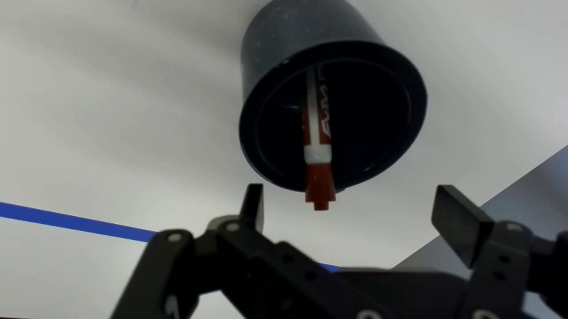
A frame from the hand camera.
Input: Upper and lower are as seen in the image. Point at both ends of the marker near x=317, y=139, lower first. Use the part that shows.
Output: x=321, y=210 and x=314, y=66
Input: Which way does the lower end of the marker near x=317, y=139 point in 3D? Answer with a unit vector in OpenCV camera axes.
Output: [0.04, 0.99, -0.13]
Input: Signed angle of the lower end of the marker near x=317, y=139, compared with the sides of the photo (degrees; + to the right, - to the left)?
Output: 3
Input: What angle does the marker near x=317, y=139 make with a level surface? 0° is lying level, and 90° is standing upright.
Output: 51°
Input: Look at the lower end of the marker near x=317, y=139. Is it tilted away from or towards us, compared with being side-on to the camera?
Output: Towards
